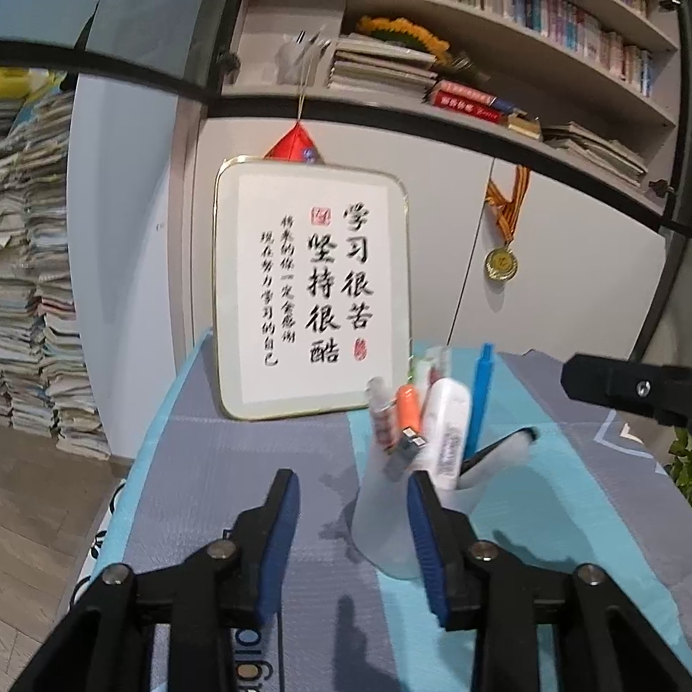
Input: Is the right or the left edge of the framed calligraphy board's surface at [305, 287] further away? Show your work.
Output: Normal (right, down, forward): (0.38, 0.04, -0.93)
Result: right
